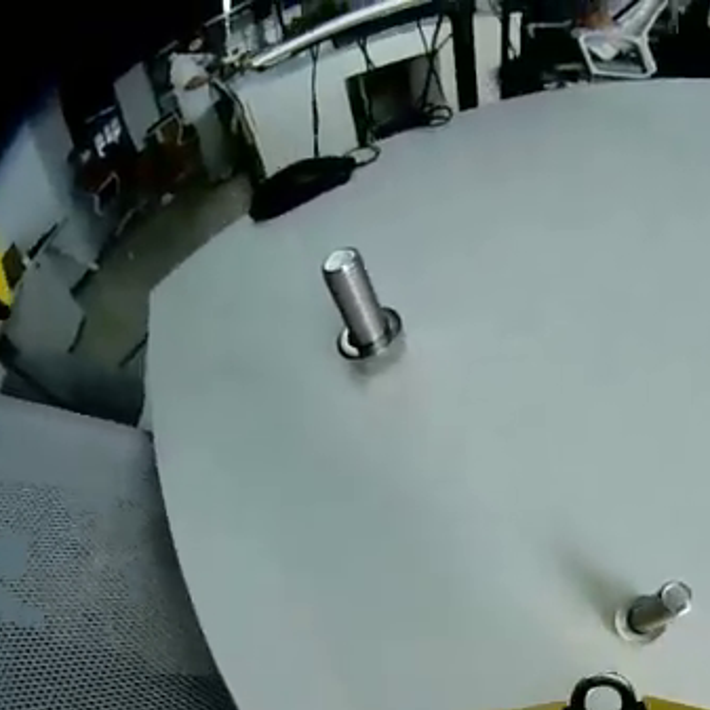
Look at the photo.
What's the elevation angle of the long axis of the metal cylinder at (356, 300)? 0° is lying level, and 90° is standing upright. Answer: 87°.
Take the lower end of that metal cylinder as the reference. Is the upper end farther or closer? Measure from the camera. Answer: Closer.
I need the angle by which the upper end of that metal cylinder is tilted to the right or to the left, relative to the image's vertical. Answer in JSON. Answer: {"direction": "left", "degrees": 23}
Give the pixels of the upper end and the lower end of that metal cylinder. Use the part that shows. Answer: (336, 251) and (377, 348)
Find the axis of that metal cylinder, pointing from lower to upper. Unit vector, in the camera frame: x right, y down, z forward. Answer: [-0.37, -0.68, -0.63]
